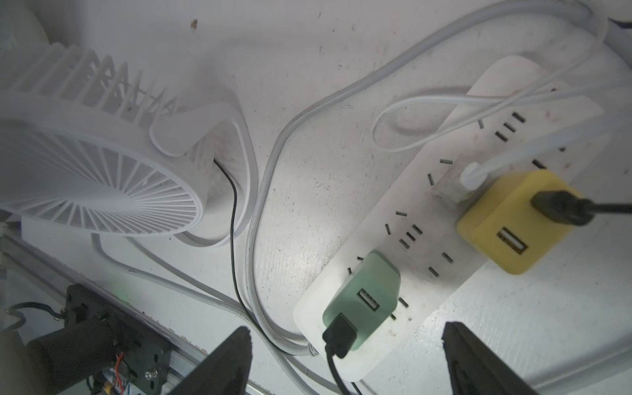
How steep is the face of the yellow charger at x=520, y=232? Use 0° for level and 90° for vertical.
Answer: 10 degrees.
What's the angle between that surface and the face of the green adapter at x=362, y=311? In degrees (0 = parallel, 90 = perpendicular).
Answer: 11 degrees.
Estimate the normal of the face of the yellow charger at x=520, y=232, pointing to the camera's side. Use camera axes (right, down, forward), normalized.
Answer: (-0.43, -0.06, -0.90)
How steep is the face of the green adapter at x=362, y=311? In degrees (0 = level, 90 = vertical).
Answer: 6 degrees.
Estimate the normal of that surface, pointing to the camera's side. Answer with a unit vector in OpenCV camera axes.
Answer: (-0.26, -0.04, -0.96)
